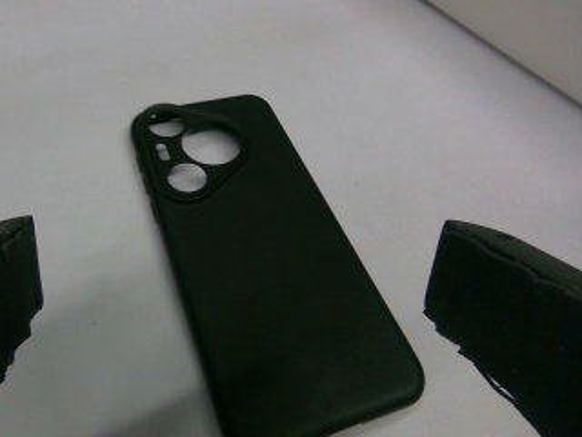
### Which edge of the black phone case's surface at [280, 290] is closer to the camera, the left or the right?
The left edge

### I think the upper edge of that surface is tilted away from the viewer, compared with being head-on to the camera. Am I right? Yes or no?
Yes

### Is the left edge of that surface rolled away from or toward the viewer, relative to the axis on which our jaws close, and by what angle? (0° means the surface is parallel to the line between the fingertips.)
3° toward the viewer

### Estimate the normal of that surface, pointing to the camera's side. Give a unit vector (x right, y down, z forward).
x=0.25, y=-0.53, z=-0.81

